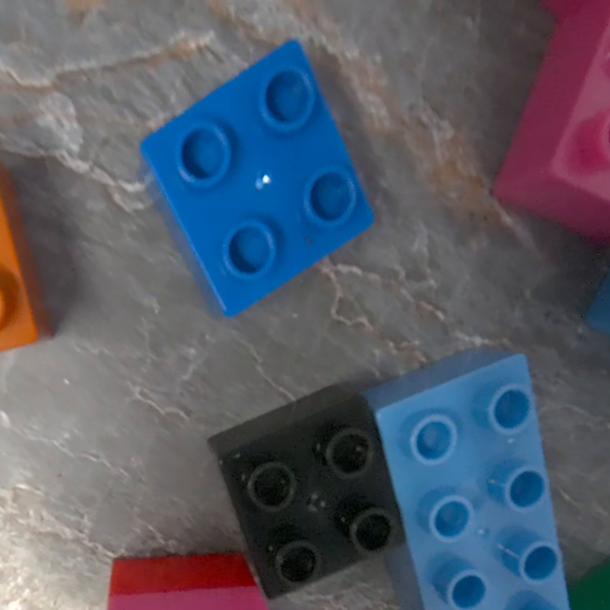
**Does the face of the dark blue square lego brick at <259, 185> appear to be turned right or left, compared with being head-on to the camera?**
right

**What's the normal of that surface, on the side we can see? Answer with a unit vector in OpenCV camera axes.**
x=0.30, y=-0.03, z=-0.95

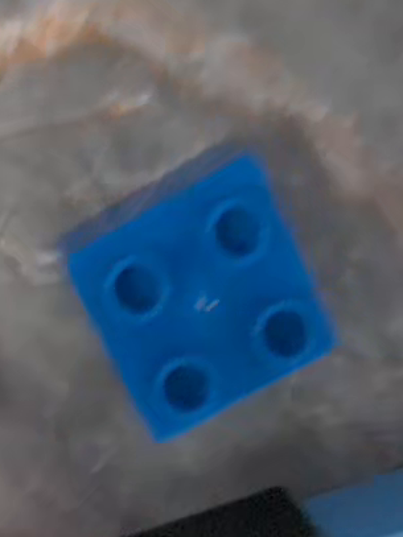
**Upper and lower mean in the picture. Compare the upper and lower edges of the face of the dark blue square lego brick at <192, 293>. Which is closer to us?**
upper

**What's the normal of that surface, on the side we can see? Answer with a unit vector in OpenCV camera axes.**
x=0.22, y=0.14, z=-0.97

